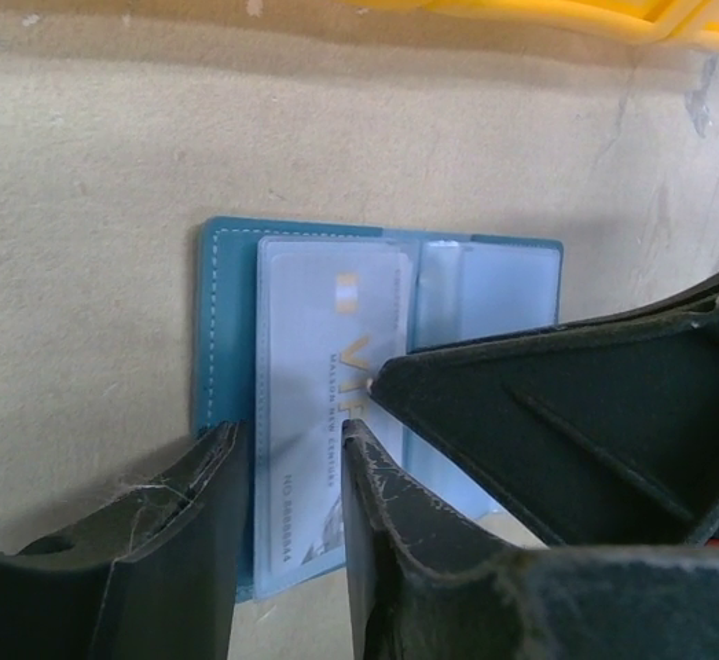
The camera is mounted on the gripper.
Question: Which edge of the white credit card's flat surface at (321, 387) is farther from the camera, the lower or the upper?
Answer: Lower

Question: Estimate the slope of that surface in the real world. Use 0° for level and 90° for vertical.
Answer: 2°

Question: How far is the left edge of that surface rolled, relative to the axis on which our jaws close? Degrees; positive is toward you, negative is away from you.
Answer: 39

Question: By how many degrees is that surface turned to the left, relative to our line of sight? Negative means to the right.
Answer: -40

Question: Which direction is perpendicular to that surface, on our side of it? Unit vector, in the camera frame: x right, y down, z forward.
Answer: (0.68, 0.13, -0.72)

